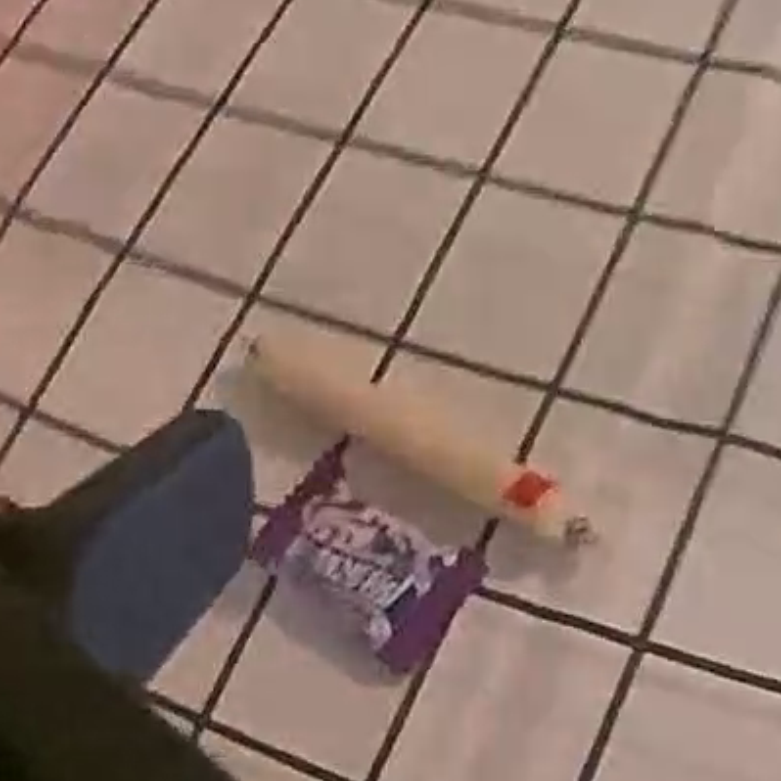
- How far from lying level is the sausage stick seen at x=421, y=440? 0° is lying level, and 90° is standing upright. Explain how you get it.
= Ends: right x=593, y=535; left x=251, y=341
Axis, left to right (right, down, forward): (0.77, 0.43, -0.46)
Up: (-0.24, -0.46, -0.86)
Result: 1°
